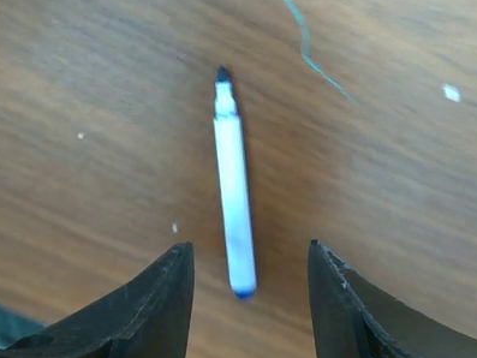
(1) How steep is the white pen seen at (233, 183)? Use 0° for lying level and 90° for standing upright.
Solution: 1 degree
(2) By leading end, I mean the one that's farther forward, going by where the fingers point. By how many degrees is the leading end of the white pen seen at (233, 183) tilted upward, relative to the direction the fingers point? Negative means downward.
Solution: 60
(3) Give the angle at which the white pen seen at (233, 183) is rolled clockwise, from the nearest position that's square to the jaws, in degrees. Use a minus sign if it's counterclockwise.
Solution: -5
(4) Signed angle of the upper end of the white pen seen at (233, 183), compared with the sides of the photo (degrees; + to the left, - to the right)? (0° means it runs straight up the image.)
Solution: 6
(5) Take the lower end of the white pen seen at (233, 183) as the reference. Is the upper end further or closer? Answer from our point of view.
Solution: Closer
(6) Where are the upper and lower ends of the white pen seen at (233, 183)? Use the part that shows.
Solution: (222, 66) and (245, 298)
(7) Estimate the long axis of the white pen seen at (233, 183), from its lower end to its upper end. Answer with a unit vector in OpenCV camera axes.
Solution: x=-0.09, y=-0.95, z=-0.31
